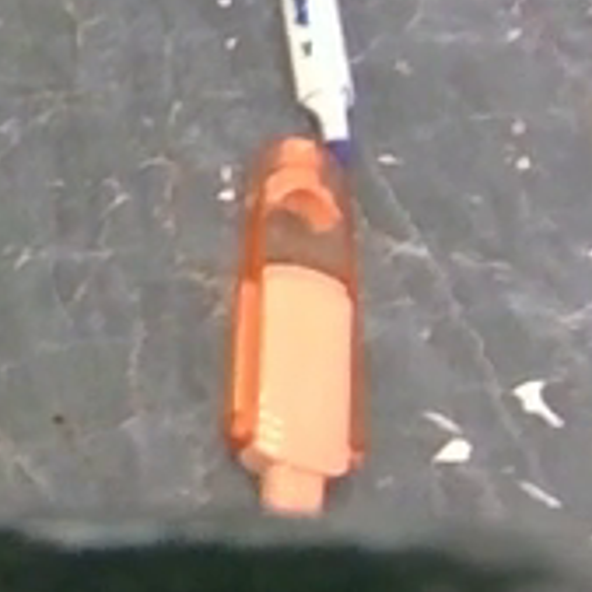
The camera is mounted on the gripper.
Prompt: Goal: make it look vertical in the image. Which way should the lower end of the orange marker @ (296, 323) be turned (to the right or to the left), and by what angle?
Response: Turn it 1° right.

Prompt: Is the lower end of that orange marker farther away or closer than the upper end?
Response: Closer.

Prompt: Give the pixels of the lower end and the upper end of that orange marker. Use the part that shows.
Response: (291, 512) and (300, 139)

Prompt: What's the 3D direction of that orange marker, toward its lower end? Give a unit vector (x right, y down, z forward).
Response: [-0.05, 0.86, -0.51]

